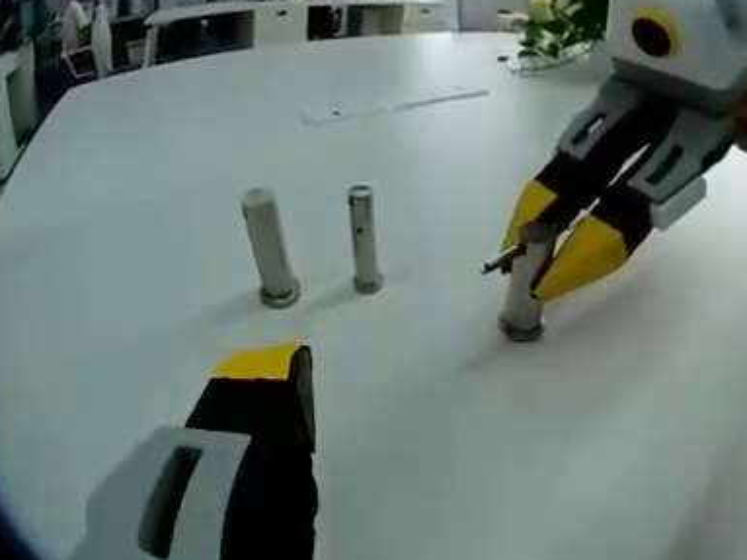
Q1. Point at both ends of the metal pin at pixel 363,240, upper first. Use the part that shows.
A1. 359,186 and 369,293

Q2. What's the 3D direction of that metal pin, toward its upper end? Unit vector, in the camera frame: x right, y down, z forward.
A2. x=-0.07, y=-0.75, z=-0.66

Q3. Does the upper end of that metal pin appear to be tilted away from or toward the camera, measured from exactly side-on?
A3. toward

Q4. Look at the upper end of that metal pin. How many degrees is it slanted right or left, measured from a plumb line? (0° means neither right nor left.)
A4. 0°

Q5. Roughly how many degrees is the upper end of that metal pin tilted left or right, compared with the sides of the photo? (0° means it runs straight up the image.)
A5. left by 5°

